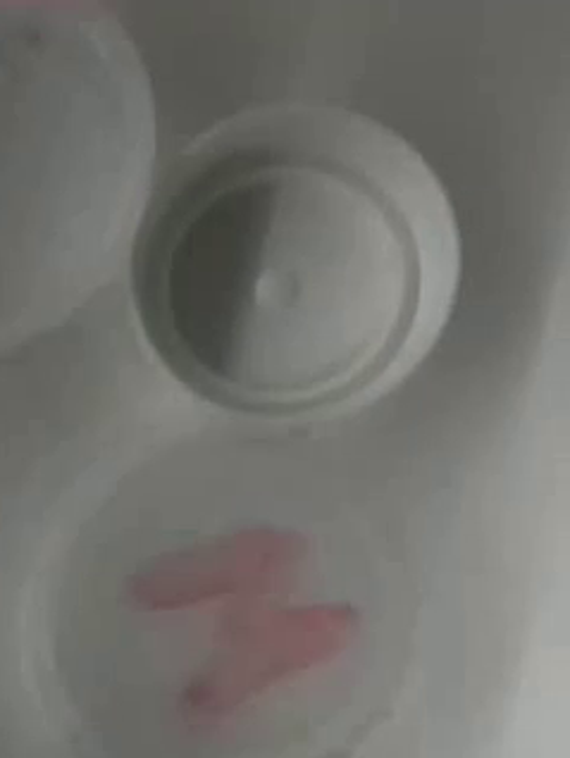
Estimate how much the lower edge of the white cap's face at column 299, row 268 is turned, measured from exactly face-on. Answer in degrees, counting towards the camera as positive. 16
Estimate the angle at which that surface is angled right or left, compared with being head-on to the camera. right by 13°
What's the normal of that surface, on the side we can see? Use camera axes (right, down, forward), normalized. [0.21, -0.21, -0.95]
